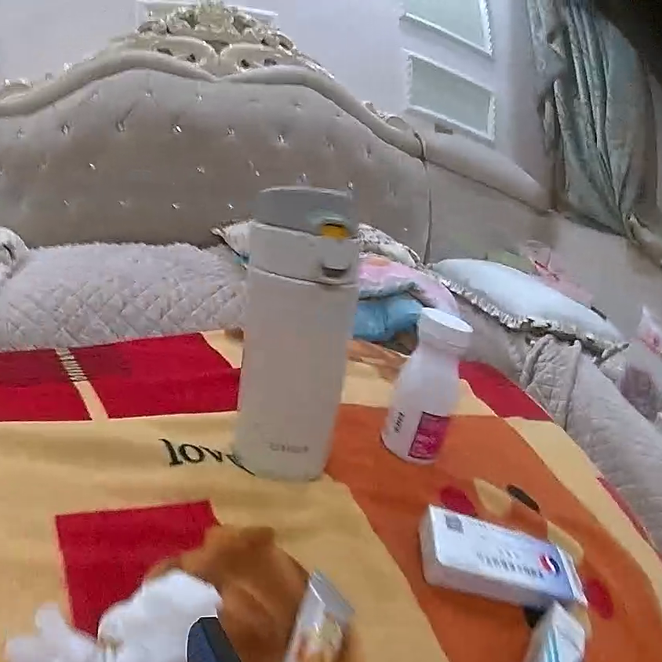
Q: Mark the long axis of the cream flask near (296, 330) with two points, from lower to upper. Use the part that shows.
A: (275, 480) and (304, 182)
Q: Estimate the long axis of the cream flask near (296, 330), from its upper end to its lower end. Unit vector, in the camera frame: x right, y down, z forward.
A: (-0.16, 0.93, 0.33)
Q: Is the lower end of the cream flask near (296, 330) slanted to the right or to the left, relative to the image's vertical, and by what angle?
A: to the left by 6°
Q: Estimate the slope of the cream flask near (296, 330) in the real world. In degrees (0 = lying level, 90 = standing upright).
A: 87°
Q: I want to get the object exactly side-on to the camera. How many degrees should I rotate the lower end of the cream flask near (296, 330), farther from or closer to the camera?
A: turn it closer to the camera by 22°
